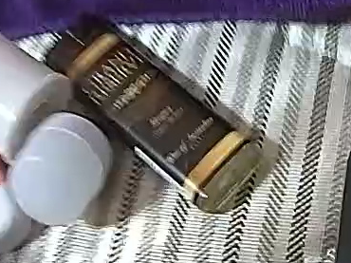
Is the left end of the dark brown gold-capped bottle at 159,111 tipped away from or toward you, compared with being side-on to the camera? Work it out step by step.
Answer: Ends: left 69,26; right 252,193
Axis, right to left (right, down, forward): (-0.64, -0.56, 0.53)
Result: away
